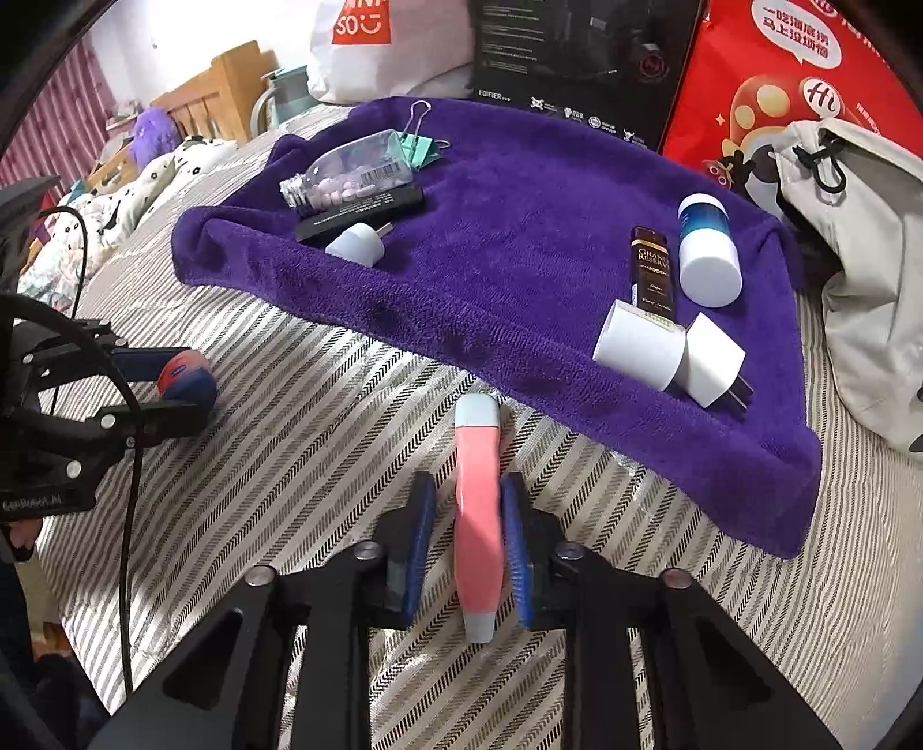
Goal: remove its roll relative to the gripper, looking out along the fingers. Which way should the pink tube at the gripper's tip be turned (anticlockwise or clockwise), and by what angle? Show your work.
Ends: upper column 480, row 393; lower column 477, row 643
Axis, lower to upper (right, down, forward): (0.02, -0.91, 0.41)
Fingers: (0.02, -0.21, 0.98)
Result: turn it 1 degree anticlockwise
